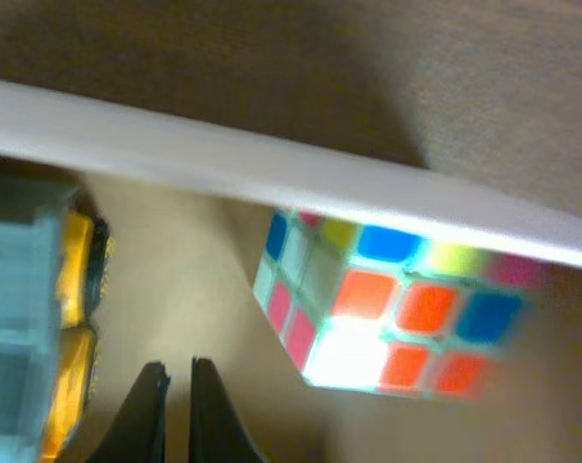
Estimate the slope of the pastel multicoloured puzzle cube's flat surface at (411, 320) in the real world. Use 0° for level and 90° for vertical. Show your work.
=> Normal (right, down, forward): (0.32, 0.35, -0.88)
Up: (0.33, 0.33, -0.88)
Result: 1 degree
